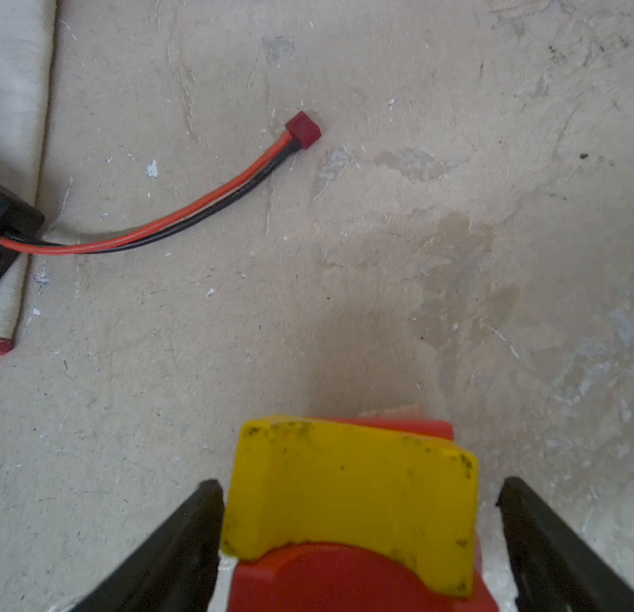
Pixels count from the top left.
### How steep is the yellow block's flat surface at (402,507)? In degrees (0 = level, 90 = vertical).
8°

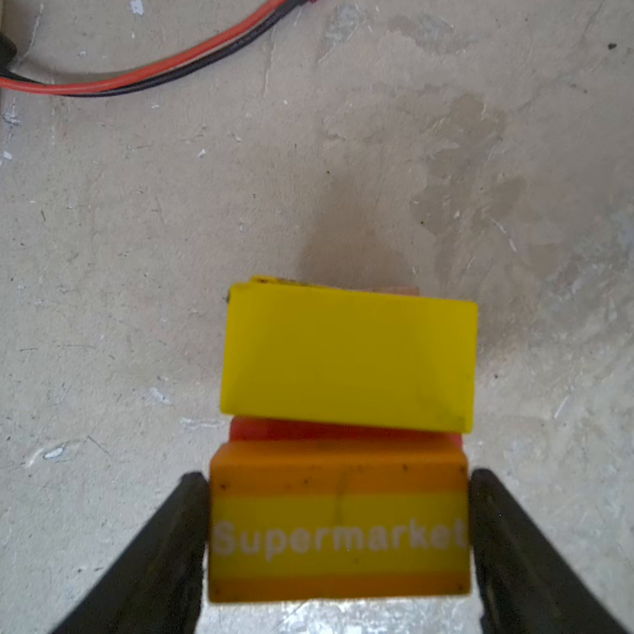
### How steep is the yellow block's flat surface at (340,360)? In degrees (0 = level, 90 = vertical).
0°

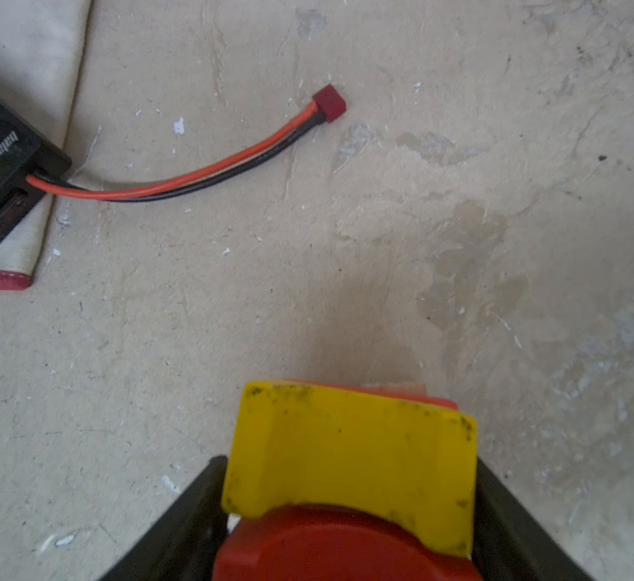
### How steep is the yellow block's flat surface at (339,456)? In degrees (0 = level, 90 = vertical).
4°

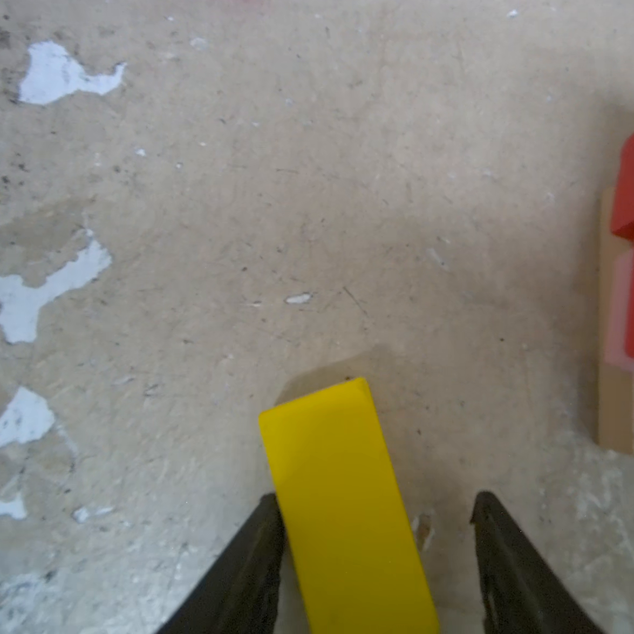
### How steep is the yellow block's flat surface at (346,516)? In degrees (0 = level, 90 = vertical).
2°

